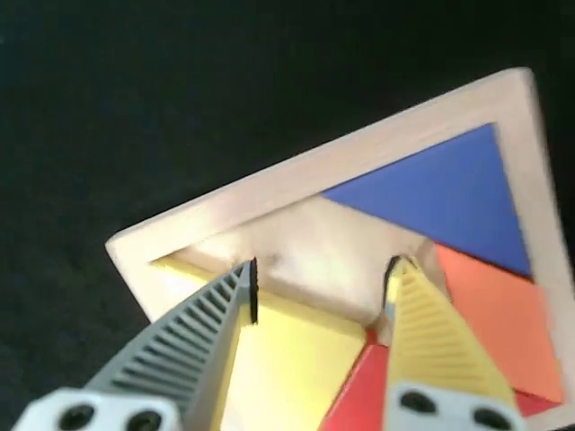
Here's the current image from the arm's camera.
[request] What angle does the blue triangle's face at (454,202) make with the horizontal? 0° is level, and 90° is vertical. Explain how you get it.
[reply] Normal (right, down, forward): x=0.01, y=0.34, z=-0.94
Up: x=0.03, y=0.36, z=-0.93
Result: 2°.
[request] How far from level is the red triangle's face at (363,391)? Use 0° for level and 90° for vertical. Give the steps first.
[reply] Normal (right, down, forward): x=0.00, y=0.37, z=-0.93
Up: x=0.03, y=0.36, z=-0.93
Result: 2°.
